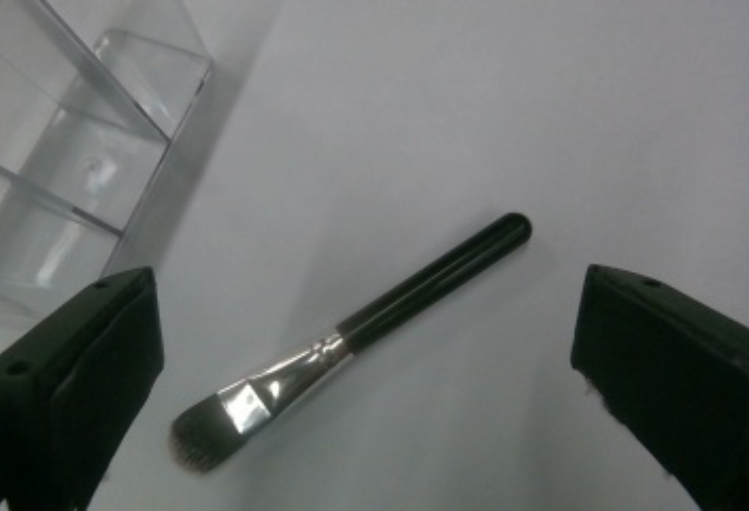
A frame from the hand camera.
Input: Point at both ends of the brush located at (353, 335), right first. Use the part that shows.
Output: (528, 219) and (173, 454)
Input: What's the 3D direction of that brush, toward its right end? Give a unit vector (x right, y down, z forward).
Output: [0.83, -0.56, 0.05]
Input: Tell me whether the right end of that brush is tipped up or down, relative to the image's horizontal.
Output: Up.
